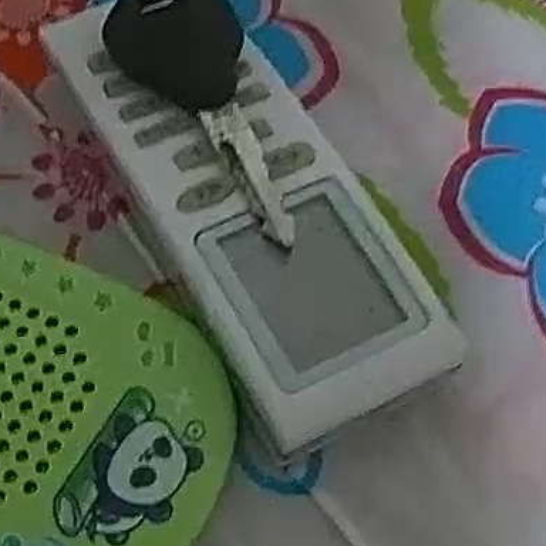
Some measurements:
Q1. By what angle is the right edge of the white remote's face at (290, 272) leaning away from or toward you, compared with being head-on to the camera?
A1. 7 degrees away from me

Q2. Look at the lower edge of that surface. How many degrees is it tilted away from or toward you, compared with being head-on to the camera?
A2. 28 degrees toward me

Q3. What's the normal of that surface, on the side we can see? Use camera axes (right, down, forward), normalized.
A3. (0.09, -0.46, -0.88)

